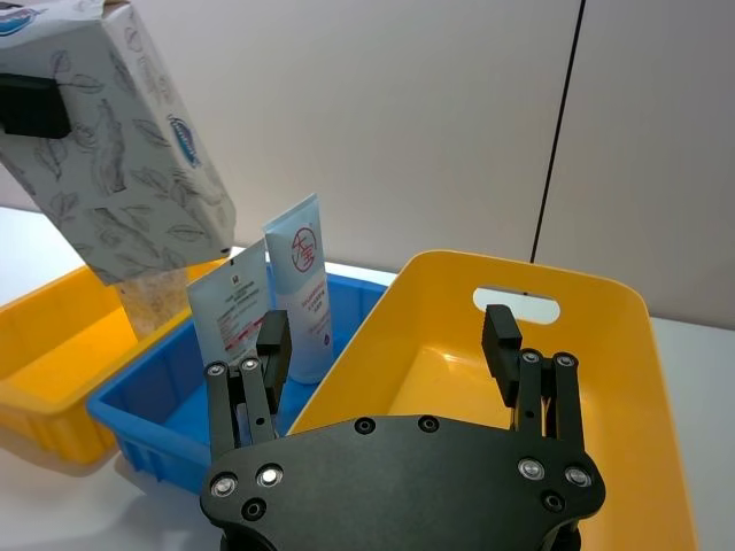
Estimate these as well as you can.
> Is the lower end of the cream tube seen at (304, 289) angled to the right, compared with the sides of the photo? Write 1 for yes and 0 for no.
1
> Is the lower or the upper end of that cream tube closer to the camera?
the upper end
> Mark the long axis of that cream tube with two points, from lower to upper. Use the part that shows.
(318, 383) and (290, 196)
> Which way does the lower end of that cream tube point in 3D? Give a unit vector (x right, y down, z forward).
(0.08, 0.90, 0.42)
